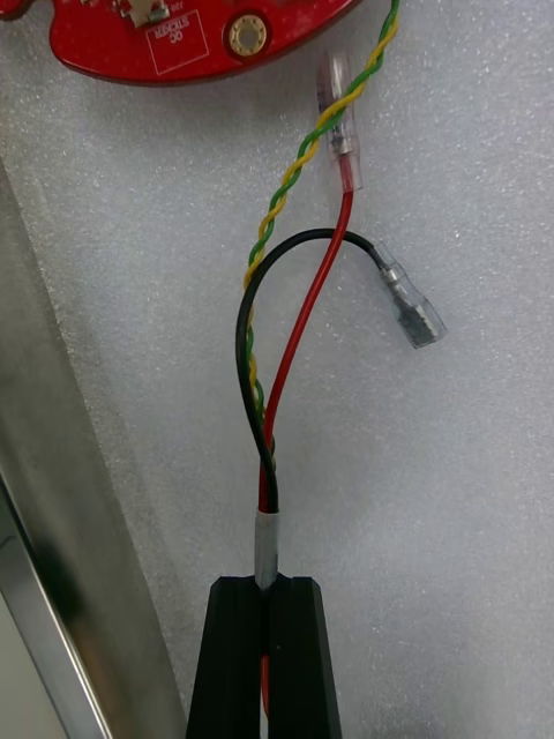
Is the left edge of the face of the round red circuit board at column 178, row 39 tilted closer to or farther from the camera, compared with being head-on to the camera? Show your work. Normal (right, down, forward): (-0.14, 0.21, -0.97)
Result: farther
